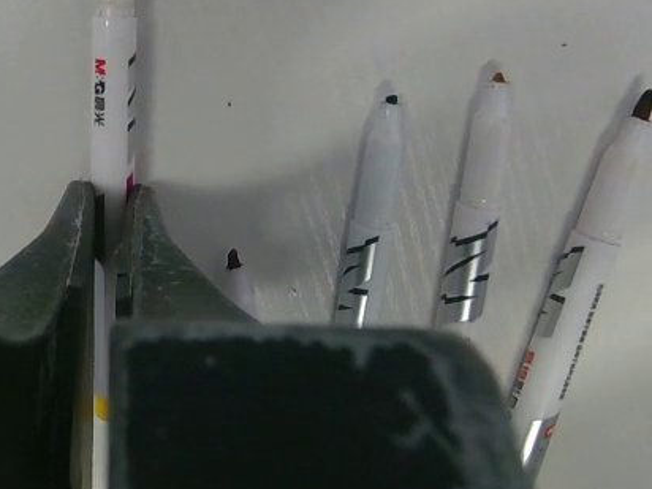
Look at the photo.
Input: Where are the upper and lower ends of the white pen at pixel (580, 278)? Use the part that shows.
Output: (648, 90) and (512, 467)
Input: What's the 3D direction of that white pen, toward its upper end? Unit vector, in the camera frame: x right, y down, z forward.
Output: x=0.29, y=-0.93, z=-0.24
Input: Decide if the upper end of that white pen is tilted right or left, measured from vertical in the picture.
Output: right
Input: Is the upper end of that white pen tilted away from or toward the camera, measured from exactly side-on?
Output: toward the camera
